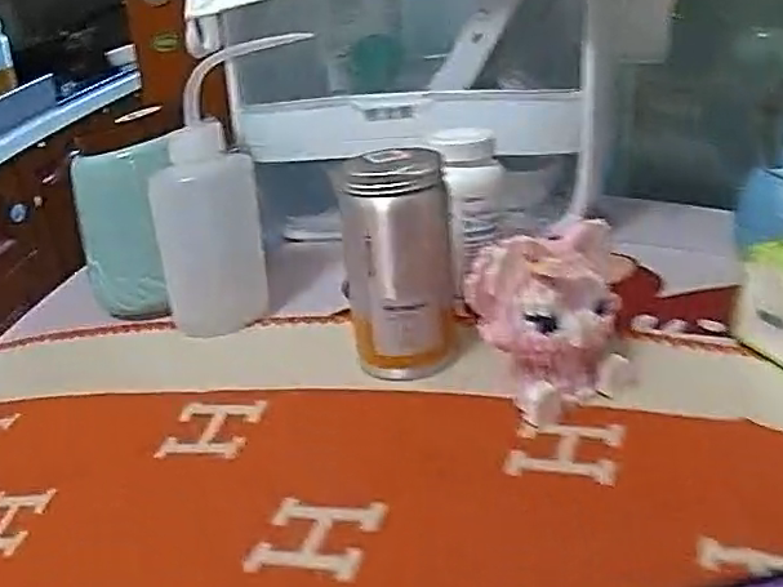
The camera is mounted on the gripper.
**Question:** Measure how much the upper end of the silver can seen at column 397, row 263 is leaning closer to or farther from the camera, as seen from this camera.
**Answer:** Closer by 20 deg.

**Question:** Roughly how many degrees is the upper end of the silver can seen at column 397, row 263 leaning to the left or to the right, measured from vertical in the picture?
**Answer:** Left by 5 deg.

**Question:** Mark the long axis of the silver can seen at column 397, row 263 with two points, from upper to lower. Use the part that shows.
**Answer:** column 388, row 148 and column 409, row 379

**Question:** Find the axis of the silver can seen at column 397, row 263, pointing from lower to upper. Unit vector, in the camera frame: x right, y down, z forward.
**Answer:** x=-0.11, y=-0.92, z=-0.37

